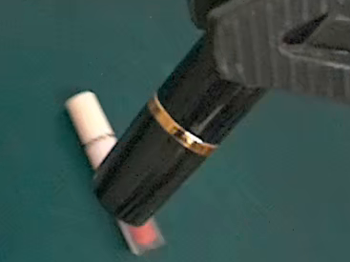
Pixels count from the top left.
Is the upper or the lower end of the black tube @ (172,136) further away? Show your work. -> Ends: upper (236,55); lower (111,213)
Axis, lower to upper (right, down, forward): [0.55, -0.68, -0.49]
Result: Lower
